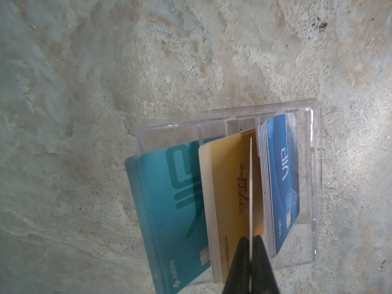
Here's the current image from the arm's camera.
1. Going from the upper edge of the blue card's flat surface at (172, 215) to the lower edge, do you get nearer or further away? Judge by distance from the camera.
further away
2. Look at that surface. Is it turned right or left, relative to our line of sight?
right
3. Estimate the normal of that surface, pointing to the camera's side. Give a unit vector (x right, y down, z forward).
(0.41, 0.12, -0.91)
